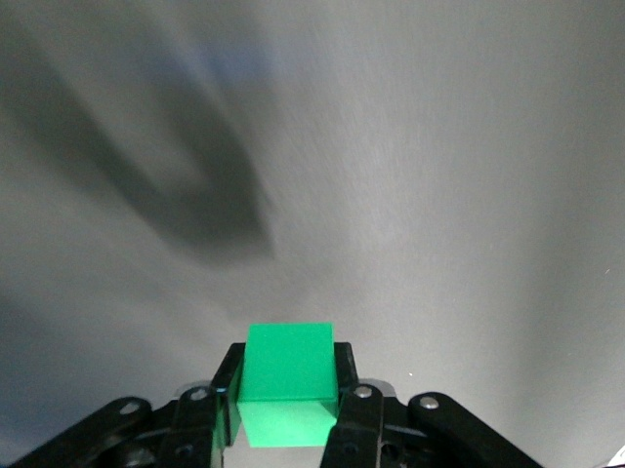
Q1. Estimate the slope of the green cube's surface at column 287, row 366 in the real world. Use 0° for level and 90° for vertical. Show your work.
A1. Normal (right, down, forward): x=0.00, y=-0.80, z=-0.60
Up: x=0.17, y=0.62, z=-0.76
Result: 87 degrees

